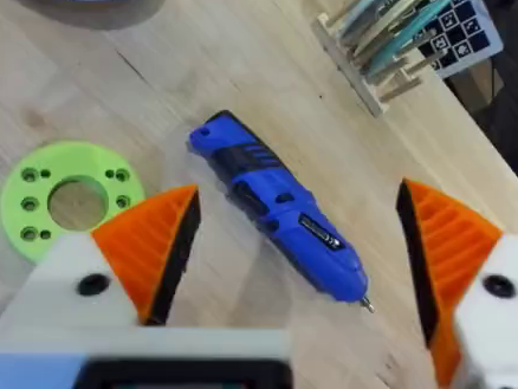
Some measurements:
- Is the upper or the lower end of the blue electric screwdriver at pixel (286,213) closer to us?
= the upper end
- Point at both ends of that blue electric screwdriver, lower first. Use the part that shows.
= (371,312) and (206,119)
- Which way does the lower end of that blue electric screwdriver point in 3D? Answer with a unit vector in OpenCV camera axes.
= (0.65, 0.75, 0.13)
